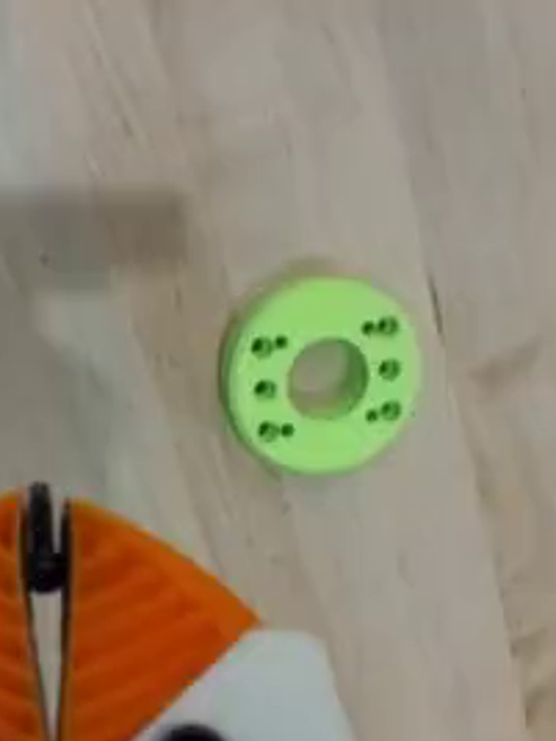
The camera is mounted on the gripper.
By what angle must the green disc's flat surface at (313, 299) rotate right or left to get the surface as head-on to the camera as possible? Turn it left by 22°
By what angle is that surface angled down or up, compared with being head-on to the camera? Down by 6°
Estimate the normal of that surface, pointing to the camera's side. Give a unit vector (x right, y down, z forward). [0.34, 0.17, -0.93]
